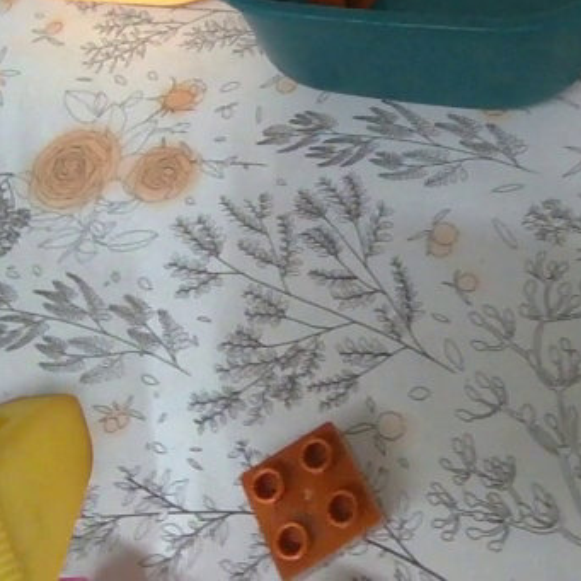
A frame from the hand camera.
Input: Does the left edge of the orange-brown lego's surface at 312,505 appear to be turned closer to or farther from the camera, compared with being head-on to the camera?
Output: Farther from the camera.
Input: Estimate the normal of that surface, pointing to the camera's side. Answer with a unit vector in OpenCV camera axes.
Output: x=-0.27, y=-0.32, z=-0.91
